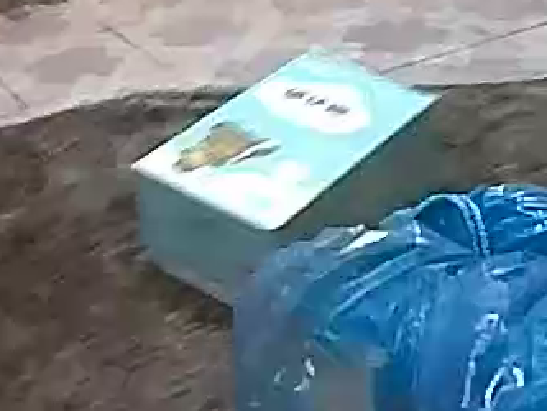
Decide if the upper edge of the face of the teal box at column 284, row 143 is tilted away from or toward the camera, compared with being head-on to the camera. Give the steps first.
Normal (right, down, forward): (-0.04, -0.79, -0.61)
Result: away
